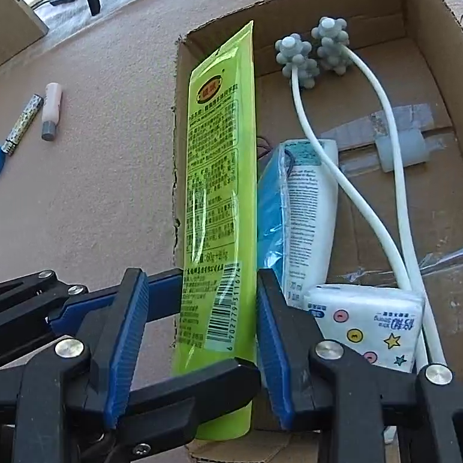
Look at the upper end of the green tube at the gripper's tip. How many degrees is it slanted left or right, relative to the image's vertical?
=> Right by 1°.
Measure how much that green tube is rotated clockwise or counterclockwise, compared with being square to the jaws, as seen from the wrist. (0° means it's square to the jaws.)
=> Clockwise by 2°.
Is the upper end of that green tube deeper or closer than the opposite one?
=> Deeper.
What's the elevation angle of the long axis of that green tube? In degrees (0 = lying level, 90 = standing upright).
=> 5°.
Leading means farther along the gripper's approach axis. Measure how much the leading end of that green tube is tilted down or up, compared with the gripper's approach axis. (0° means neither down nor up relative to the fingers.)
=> Up by 58°.
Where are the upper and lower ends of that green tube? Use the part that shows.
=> x=223, y=21 and x=215, y=376
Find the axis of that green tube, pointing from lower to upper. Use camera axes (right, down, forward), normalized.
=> x=0.01, y=-0.98, z=0.18
